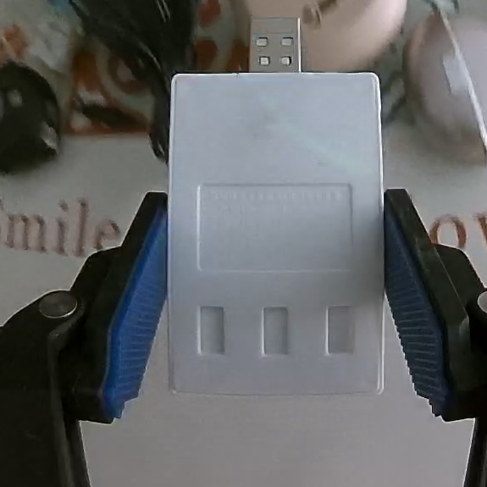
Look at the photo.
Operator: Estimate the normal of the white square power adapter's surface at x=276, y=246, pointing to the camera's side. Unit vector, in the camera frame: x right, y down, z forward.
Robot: (-0.09, 0.03, -0.99)
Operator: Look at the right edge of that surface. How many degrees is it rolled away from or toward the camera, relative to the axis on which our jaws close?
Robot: toward by 2 degrees
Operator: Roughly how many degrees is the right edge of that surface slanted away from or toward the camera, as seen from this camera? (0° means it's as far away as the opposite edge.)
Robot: toward by 2 degrees
